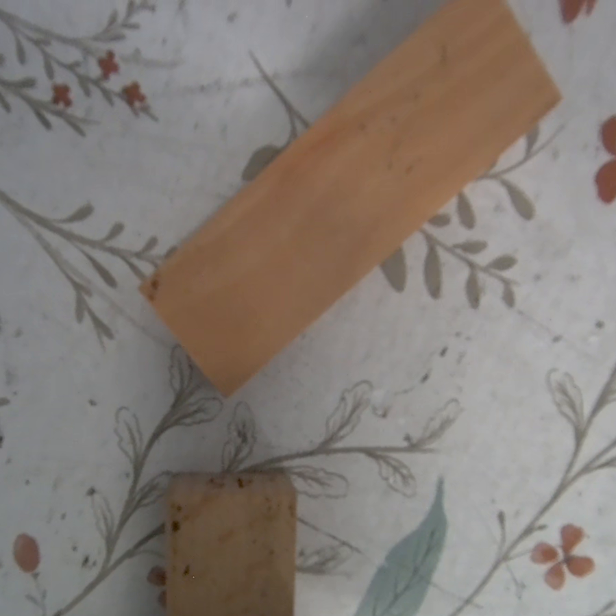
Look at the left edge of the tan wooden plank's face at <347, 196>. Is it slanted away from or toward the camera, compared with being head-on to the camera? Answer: toward
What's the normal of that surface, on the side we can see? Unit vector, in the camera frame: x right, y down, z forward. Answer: x=0.22, y=-0.05, z=-0.97
